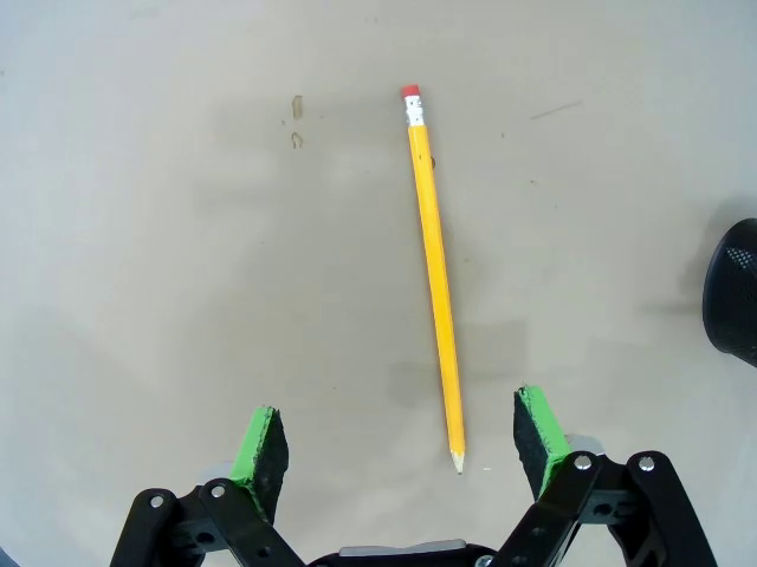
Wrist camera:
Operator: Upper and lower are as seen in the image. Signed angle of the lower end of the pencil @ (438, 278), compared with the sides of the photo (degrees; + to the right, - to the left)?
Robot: 7
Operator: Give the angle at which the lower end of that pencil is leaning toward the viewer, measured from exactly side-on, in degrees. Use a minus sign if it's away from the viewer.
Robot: -16
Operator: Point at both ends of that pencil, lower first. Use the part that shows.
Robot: (458, 473) and (409, 85)
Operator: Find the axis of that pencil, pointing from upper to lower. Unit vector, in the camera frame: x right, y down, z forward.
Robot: (0.15, 0.96, 0.22)
